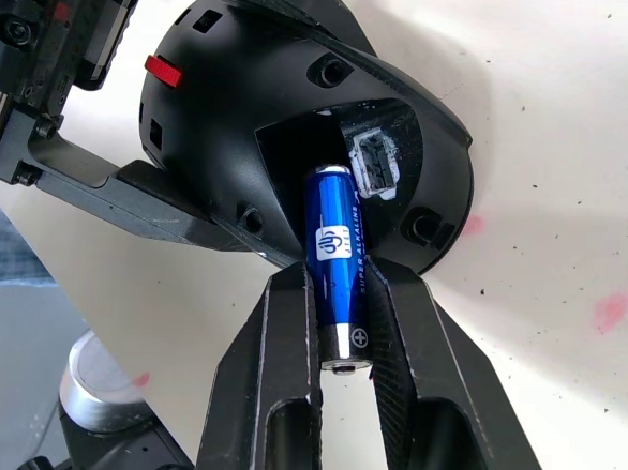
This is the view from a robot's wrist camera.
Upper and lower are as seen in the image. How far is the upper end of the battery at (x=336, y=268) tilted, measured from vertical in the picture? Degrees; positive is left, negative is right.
4
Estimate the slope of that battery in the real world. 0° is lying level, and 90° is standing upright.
24 degrees
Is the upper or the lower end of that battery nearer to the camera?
lower
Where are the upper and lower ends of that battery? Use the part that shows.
(x=330, y=165) and (x=343, y=373)
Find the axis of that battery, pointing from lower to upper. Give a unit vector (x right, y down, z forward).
[-0.03, -0.87, 0.48]
